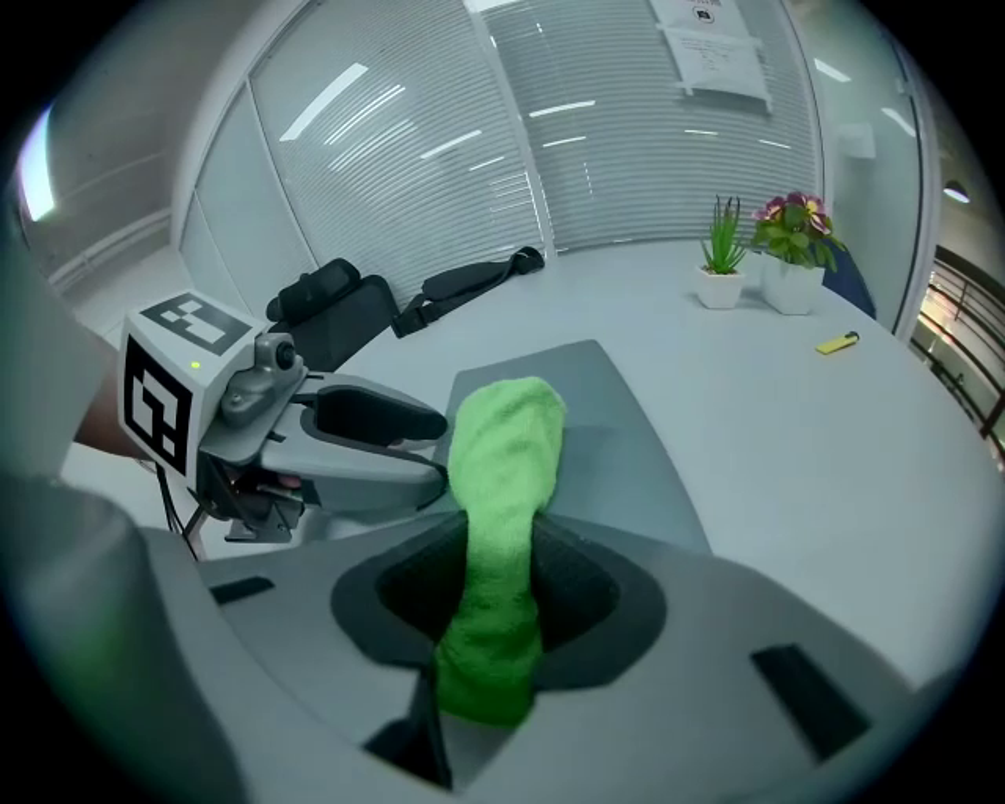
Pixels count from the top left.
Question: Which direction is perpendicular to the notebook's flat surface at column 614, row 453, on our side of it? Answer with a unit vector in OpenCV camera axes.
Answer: [-0.28, -0.74, -0.61]

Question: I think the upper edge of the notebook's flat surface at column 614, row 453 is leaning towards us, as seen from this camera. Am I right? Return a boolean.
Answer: false

